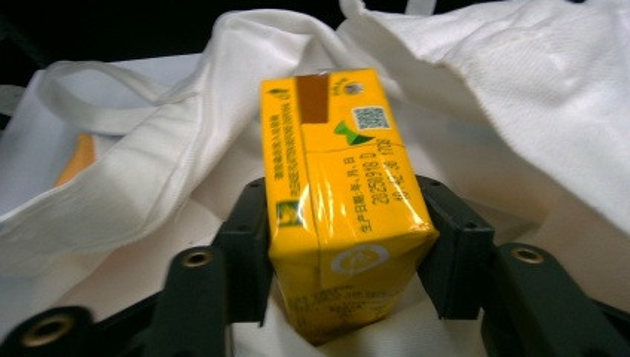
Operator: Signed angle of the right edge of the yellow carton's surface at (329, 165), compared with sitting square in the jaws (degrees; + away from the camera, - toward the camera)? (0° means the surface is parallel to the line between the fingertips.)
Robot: -2
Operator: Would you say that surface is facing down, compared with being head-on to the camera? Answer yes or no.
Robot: no
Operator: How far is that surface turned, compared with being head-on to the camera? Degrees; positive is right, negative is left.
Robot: 0
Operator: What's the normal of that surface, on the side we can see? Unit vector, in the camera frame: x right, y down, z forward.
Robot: [-0.03, -0.54, -0.84]
